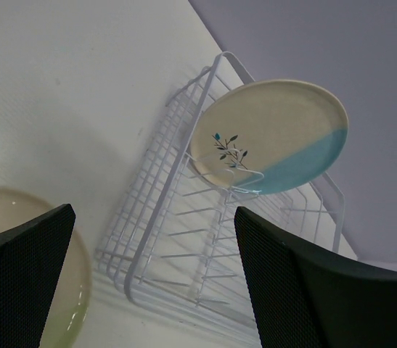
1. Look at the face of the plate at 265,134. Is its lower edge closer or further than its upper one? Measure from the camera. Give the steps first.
Normal (right, down, forward): x=-0.12, y=0.71, z=-0.70
Result: further
